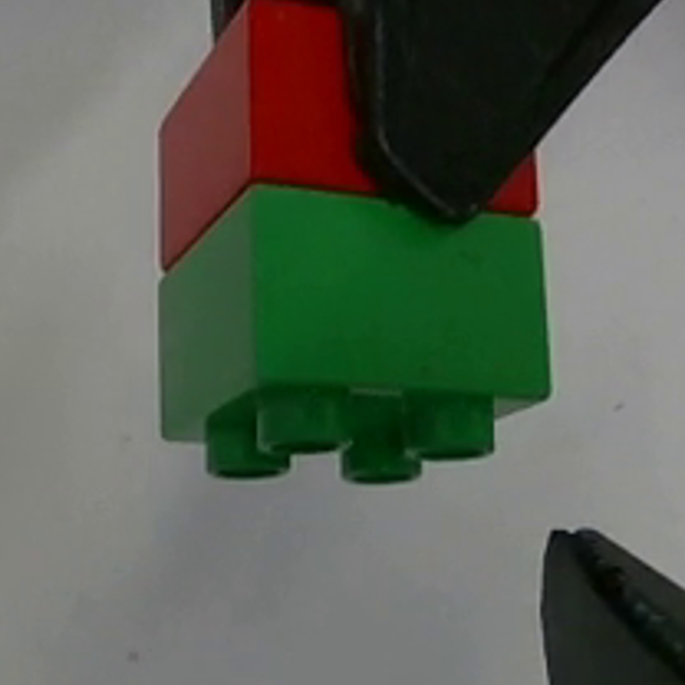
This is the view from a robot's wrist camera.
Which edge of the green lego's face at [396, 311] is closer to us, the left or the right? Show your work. Normal (right, down, forward): [0.36, -0.21, -0.91]
Result: Left
